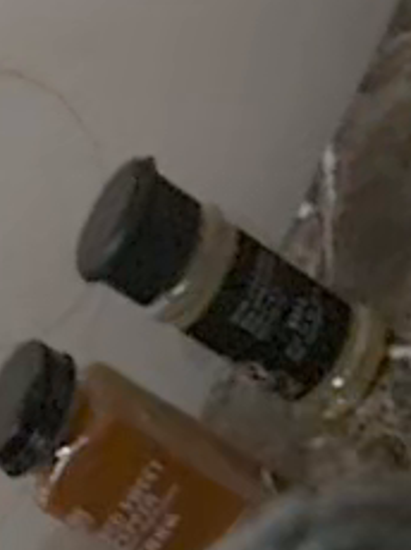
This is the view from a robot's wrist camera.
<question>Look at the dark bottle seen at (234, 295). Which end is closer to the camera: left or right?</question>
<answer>The left end.</answer>
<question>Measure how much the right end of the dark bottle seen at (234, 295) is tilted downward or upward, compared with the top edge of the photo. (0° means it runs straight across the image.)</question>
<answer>33° downward.</answer>
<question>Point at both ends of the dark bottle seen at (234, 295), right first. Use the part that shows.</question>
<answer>(373, 387) and (94, 204)</answer>
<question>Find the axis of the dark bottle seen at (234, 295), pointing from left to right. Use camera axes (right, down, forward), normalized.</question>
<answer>[0.80, 0.49, 0.35]</answer>
